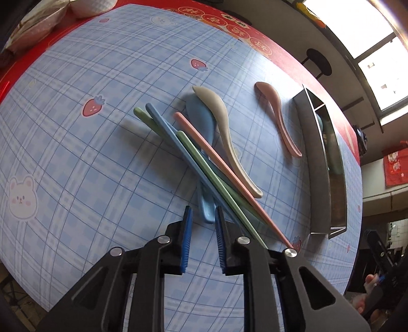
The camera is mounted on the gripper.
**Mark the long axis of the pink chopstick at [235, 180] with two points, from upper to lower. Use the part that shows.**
[175, 113] and [291, 249]

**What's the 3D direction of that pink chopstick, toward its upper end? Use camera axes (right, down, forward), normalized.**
[-0.67, -0.74, -0.07]

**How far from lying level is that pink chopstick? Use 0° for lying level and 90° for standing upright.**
2°

